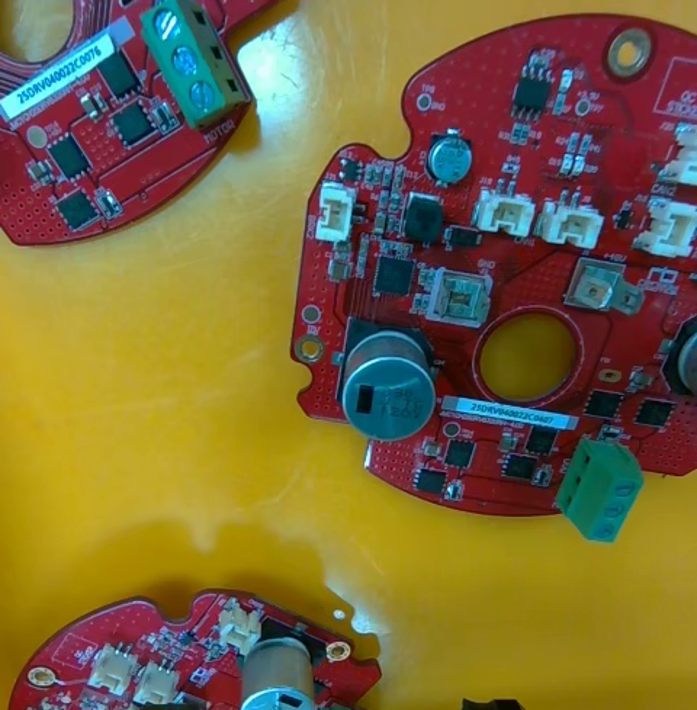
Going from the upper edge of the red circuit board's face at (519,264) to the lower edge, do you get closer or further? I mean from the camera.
Further.
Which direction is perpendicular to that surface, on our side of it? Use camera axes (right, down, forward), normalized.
[-0.04, 0.34, -0.94]
